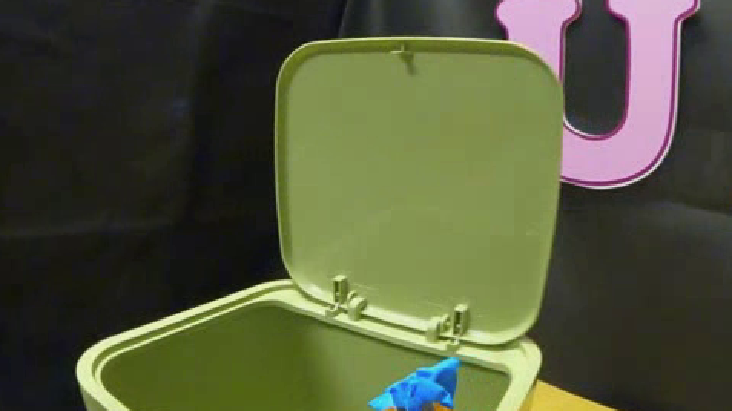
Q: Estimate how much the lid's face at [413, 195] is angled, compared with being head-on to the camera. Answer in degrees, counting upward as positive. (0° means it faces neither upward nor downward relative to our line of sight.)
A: -11
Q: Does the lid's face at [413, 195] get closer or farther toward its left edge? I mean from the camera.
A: Farther.
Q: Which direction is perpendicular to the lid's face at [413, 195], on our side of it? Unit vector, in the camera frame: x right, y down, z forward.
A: [-0.55, 0.18, -0.82]
